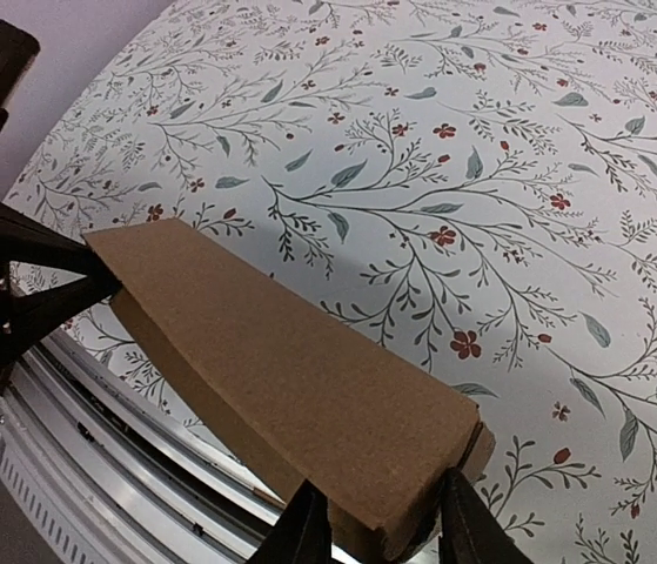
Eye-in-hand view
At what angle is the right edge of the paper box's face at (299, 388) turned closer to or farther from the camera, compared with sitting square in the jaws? farther from the camera by 9 degrees
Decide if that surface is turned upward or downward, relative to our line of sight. upward
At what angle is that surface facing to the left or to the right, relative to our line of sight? to the right by 2 degrees
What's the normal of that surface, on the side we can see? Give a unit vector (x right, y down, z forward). (0.08, -0.87, -0.49)
